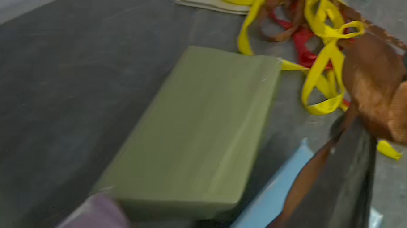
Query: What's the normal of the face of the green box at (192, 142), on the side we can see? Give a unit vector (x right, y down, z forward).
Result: x=-0.08, y=-0.45, z=-0.89
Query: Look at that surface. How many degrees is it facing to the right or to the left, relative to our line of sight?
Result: left by 6 degrees
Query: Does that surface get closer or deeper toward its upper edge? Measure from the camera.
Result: deeper
